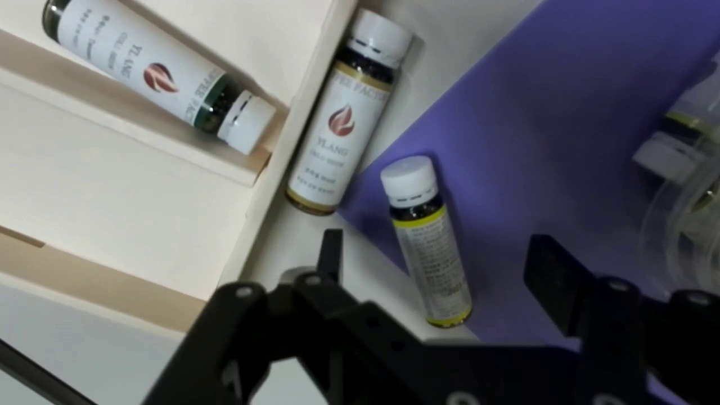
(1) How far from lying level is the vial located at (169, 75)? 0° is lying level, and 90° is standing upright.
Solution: 1 degree
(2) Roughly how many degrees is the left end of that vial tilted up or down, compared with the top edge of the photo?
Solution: 31 degrees up
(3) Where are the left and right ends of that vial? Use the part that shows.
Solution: (47, 2) and (264, 132)
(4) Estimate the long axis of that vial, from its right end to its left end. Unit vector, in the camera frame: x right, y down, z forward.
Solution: [-0.83, -0.49, -0.26]
